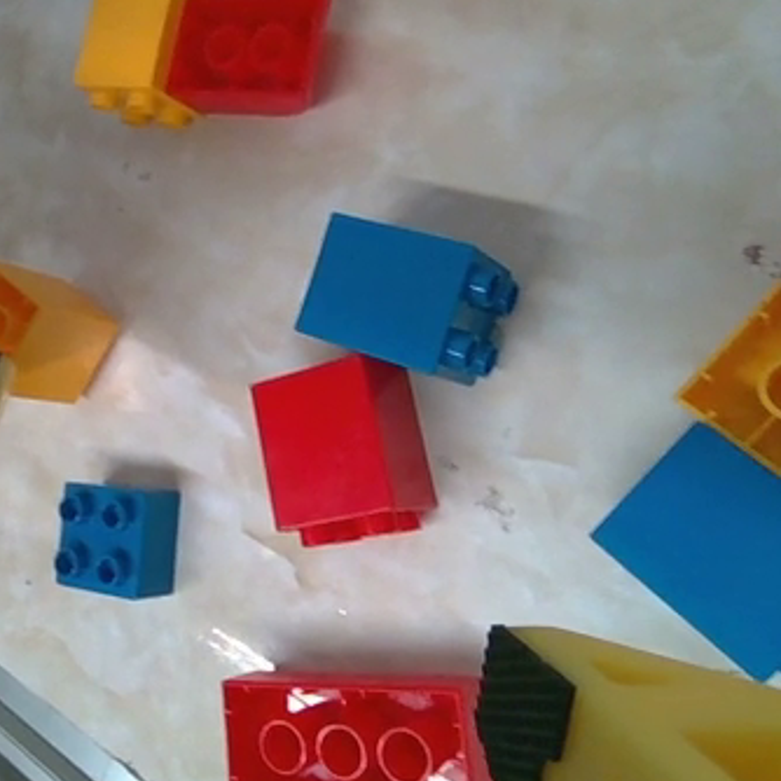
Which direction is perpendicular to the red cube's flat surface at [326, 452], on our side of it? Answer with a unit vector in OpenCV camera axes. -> x=-0.36, y=-0.09, z=-0.93
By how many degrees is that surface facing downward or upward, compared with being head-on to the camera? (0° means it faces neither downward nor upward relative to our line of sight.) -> 2 deg up.
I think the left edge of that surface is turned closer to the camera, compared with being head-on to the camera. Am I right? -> No.
